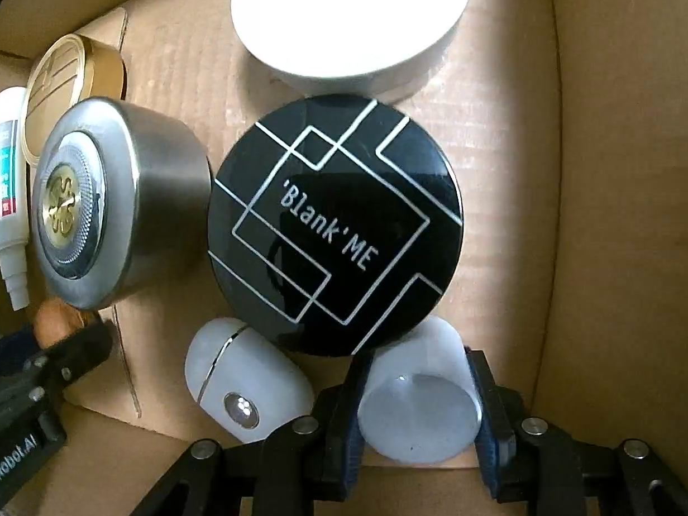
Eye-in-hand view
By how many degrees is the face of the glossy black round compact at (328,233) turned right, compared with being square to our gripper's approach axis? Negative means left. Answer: 3
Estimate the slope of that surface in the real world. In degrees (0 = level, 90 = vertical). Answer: 1 degree.
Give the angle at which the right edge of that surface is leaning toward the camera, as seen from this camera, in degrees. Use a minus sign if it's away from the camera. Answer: 12
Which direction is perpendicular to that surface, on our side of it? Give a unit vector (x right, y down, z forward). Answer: [-0.16, 0.17, -0.97]
